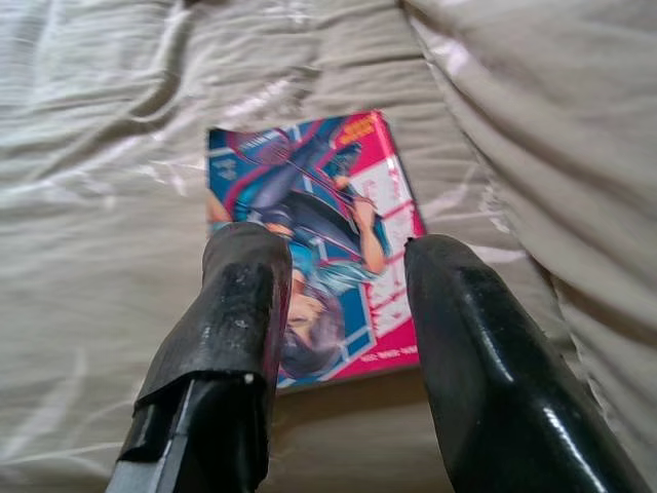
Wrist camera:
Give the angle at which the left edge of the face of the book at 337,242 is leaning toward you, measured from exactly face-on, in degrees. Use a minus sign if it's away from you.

0

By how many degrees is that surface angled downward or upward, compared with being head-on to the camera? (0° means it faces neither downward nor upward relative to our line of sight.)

Upward by 31°

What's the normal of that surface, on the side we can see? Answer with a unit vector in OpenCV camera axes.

x=-0.01, y=-0.50, z=-0.86

